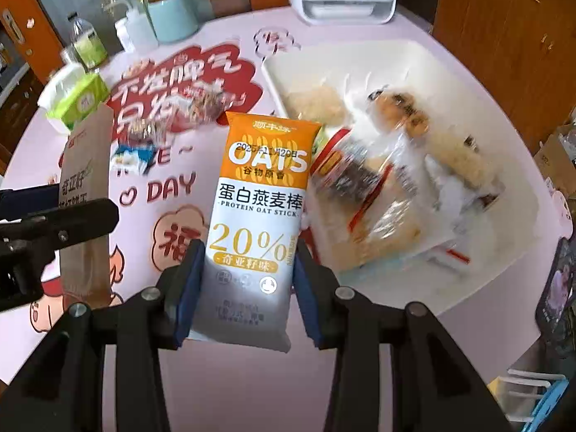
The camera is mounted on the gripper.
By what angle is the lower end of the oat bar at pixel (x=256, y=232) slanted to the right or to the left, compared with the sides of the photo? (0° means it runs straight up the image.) 10 degrees left
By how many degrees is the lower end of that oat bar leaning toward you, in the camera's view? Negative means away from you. 5
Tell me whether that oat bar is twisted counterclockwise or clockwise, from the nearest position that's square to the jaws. CW
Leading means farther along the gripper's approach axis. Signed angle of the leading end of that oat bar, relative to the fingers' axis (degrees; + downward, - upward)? -60
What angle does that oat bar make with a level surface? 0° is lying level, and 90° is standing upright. 14 degrees
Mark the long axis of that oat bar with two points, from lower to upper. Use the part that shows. (x=233, y=347) and (x=275, y=116)
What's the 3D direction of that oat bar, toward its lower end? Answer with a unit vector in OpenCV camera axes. x=-0.15, y=0.98, z=-0.15
